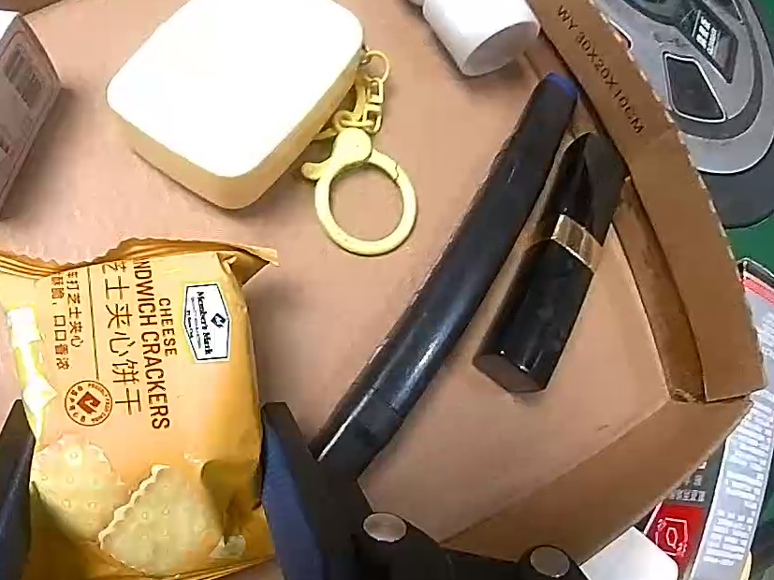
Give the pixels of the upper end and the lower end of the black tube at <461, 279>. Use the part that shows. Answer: <564, 76> and <330, 467>
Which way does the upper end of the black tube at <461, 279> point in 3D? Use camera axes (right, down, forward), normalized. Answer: [0.54, -0.78, 0.31]
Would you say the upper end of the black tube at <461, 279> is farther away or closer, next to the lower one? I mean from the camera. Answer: farther away
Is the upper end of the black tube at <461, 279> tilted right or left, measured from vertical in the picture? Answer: right
